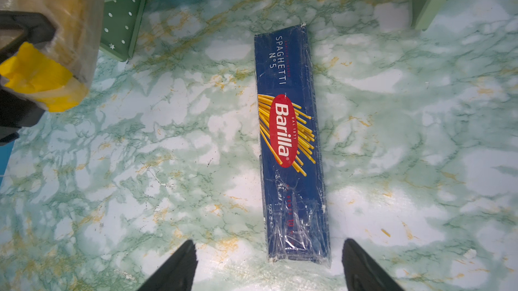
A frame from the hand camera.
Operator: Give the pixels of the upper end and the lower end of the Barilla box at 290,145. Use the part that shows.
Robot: 283,27 and 298,265
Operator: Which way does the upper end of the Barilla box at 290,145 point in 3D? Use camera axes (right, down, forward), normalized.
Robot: x=-0.03, y=-0.97, z=0.23
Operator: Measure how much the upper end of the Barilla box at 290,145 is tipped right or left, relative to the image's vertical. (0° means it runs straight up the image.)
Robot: left by 4 deg
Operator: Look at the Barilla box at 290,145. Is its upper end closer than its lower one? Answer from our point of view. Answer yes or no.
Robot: no
